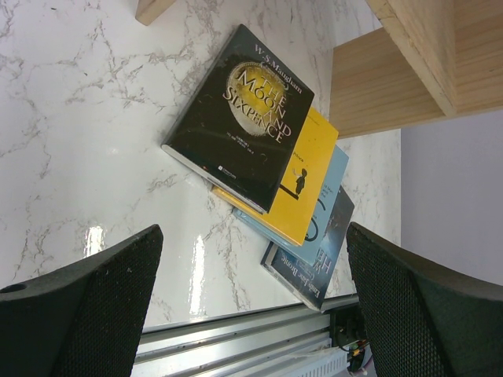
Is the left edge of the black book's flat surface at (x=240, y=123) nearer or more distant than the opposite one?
nearer
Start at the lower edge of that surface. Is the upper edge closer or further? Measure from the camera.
further
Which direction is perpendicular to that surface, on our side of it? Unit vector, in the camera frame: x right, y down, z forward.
x=0.56, y=-0.16, z=-0.81
